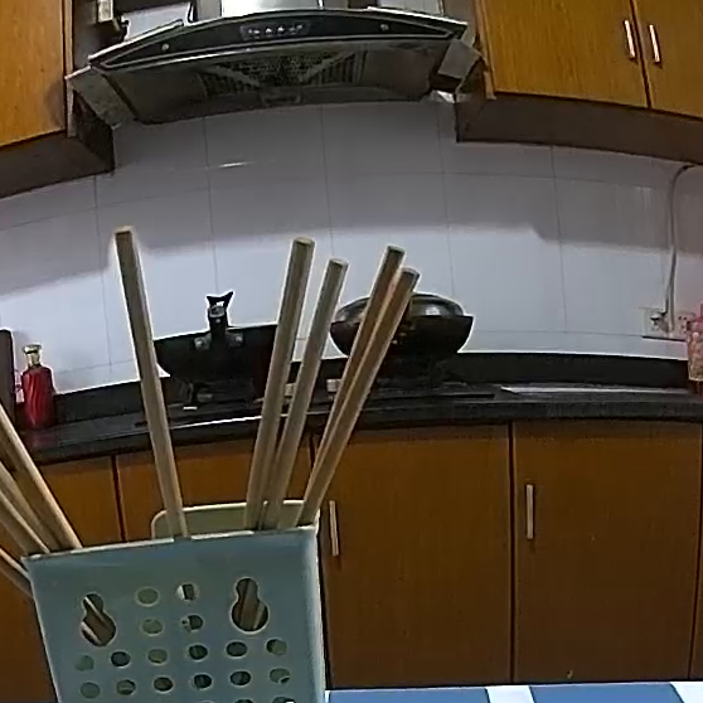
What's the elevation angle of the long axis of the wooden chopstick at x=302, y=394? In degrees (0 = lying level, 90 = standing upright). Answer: 63°.
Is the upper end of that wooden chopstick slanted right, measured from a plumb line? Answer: Yes.
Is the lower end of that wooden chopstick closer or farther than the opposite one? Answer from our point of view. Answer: Farther.
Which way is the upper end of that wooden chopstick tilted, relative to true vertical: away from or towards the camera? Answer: Towards the camera.
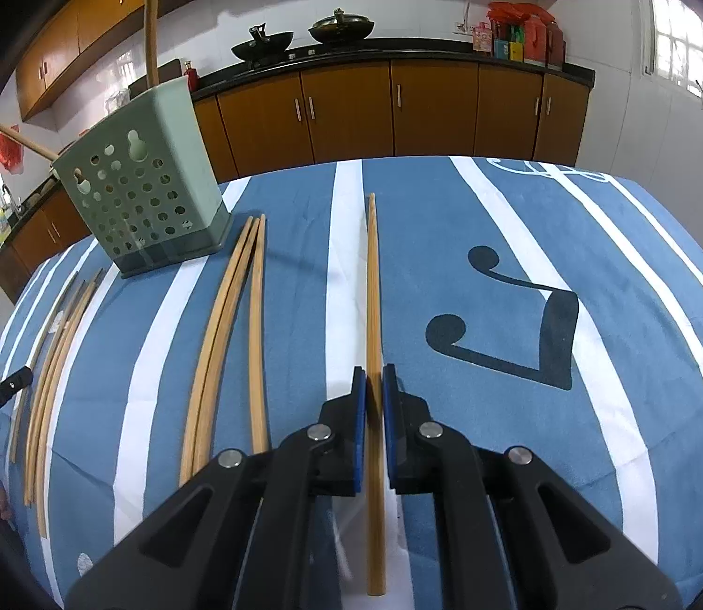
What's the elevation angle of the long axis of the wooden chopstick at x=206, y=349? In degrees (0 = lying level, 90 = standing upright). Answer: 1°.
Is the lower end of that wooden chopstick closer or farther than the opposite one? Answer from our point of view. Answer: Closer.
